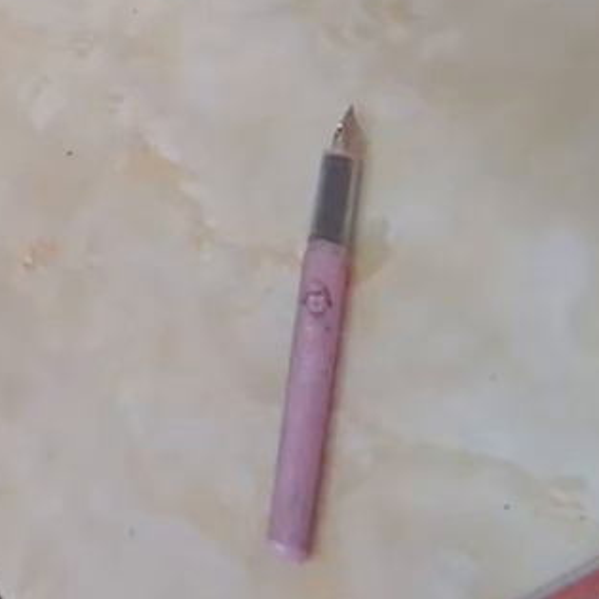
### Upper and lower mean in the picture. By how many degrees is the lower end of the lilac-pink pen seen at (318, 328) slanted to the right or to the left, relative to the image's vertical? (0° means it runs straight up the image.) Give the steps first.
Ends: lower (287, 557); upper (347, 110)
Result: 8 deg left.

